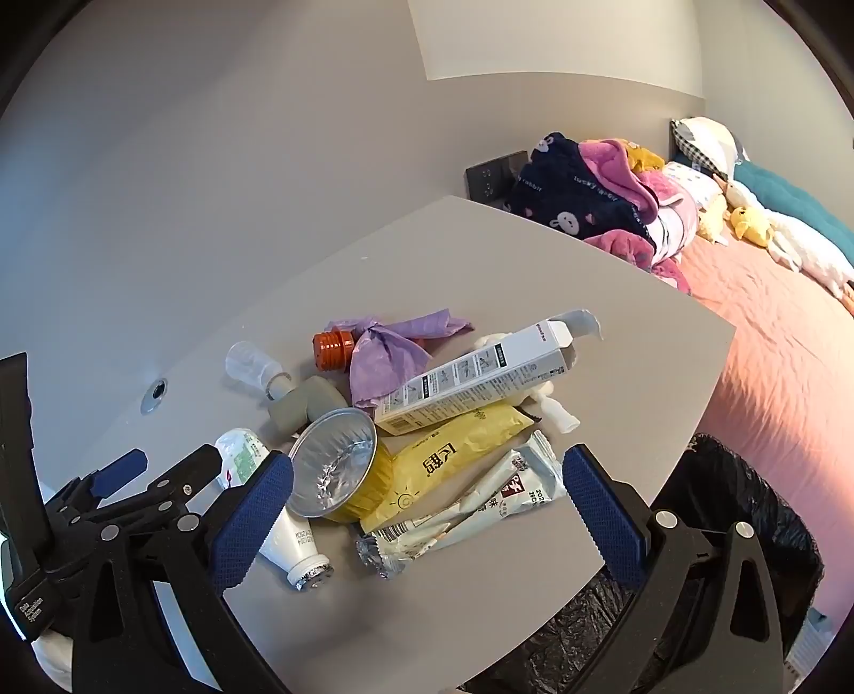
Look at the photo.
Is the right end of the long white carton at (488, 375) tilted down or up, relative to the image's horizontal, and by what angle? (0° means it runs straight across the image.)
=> 24 deg up
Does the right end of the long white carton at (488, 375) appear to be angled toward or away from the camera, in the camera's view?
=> toward the camera
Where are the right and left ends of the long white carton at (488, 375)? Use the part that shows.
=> (598, 323) and (375, 423)
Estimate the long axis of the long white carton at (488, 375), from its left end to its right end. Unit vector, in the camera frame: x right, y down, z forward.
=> x=0.84, y=-0.42, z=-0.33
